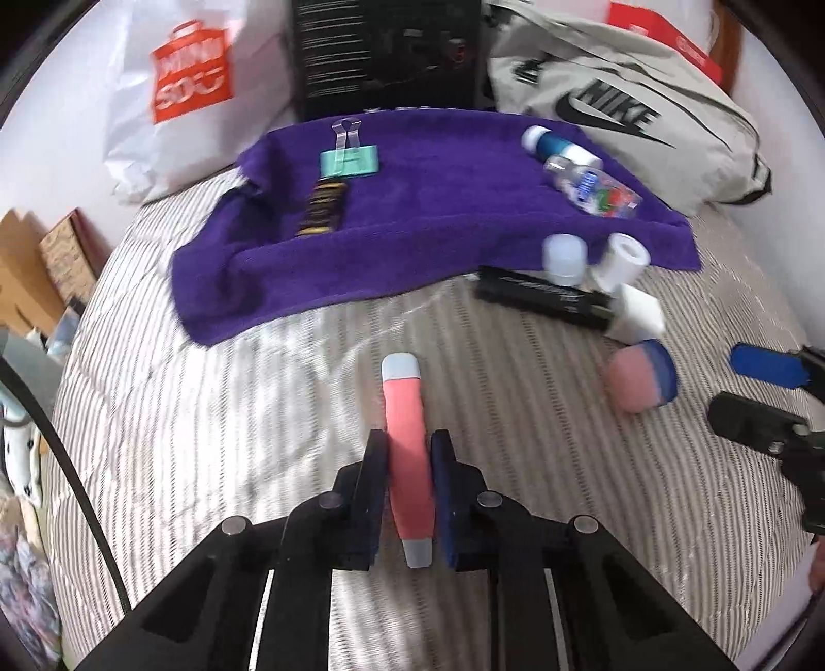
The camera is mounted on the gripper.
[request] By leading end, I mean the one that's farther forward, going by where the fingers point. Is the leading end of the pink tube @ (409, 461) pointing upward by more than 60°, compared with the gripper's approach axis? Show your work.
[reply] Ends: upper (398, 352); lower (420, 568)
Axis, lower to upper (right, down, forward): [-0.11, -0.85, 0.52]
Fingers: [-0.02, -0.20, 0.98]
Result: No.
